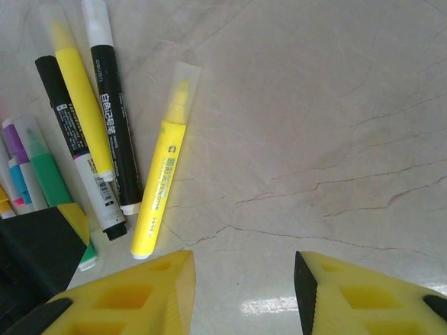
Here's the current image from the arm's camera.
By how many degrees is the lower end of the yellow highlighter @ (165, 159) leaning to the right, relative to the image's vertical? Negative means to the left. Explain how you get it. Ends: lower (139, 259); upper (190, 64)
Result: -14
